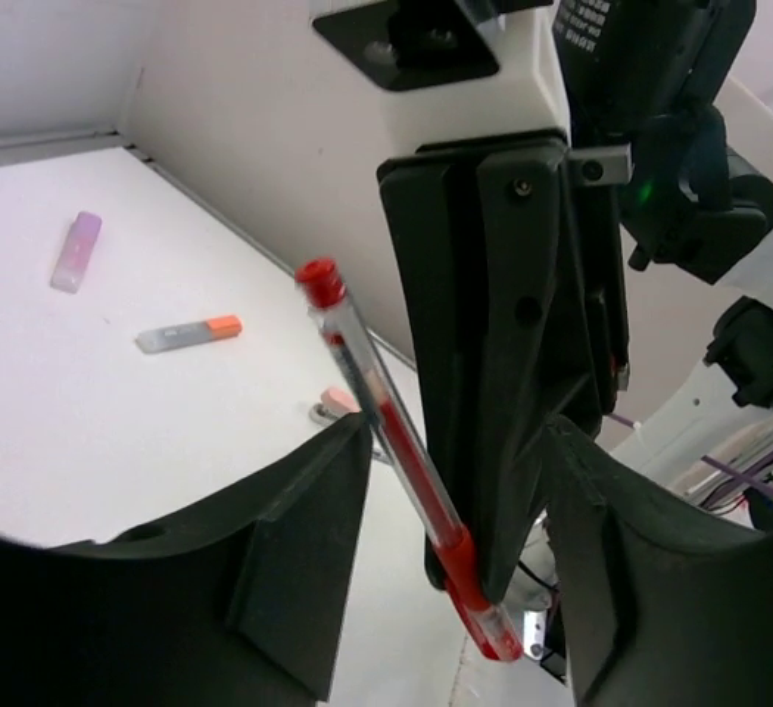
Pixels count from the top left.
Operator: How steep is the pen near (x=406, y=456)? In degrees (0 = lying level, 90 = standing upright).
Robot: 38 deg
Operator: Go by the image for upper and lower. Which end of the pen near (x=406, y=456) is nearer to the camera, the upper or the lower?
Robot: Upper
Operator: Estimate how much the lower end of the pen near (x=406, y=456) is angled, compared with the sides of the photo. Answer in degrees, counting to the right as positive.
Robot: 25
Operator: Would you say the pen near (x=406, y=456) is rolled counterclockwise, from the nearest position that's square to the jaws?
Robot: Yes
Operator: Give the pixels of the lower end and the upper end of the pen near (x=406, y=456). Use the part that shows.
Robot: (x=506, y=666) and (x=314, y=260)
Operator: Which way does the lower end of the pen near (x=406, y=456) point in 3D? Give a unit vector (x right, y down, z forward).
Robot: (0.34, 0.79, 0.50)
